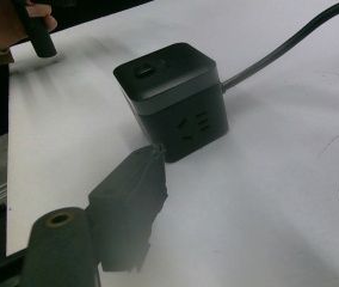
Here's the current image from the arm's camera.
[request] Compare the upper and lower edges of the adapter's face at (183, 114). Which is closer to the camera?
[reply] Upper
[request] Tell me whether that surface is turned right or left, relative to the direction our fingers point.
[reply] Right
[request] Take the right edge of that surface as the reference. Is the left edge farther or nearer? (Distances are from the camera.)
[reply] Nearer
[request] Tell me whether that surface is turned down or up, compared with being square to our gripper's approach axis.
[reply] Down
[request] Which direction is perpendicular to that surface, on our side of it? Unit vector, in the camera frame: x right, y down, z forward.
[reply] (0.37, 0.53, -0.76)
